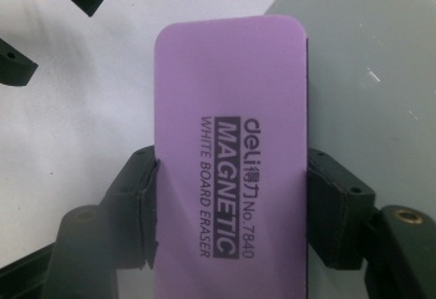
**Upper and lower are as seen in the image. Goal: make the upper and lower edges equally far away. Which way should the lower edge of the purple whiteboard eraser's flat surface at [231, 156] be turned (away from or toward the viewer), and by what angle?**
Turn it toward the viewer by 5°.

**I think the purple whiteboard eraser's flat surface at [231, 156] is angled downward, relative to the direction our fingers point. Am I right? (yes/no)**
No.

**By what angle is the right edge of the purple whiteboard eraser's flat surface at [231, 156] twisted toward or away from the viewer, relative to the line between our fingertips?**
Toward the viewer by 7°.

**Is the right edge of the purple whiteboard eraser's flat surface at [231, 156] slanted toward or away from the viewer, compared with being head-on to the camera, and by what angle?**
Toward the viewer by 1°.

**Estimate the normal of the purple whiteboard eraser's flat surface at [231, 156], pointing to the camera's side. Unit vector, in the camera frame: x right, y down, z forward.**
[-0.07, 0.07, -1.00]

